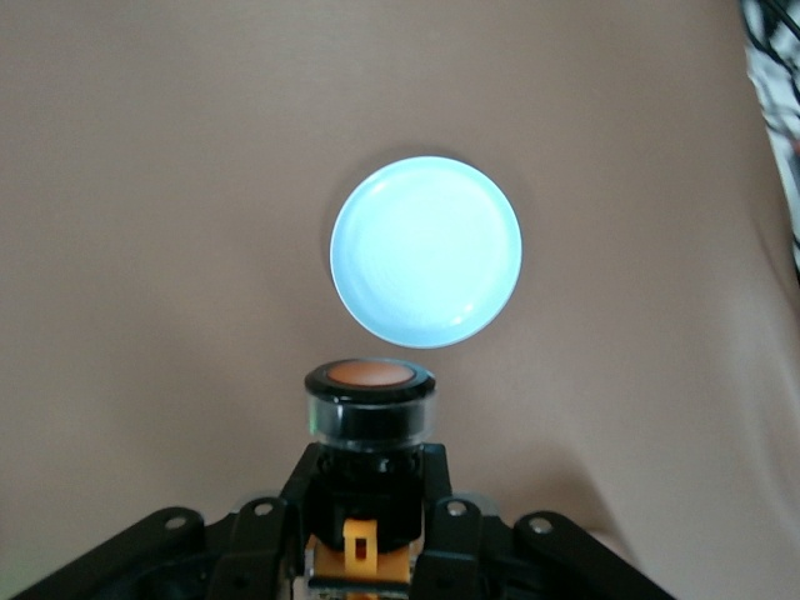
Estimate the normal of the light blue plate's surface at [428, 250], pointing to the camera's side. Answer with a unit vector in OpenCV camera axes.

[0.08, 0.26, -0.96]

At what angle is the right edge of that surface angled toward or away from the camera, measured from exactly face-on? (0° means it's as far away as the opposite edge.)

Away from the camera by 8°.

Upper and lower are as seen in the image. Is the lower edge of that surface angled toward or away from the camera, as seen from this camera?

Away from the camera.

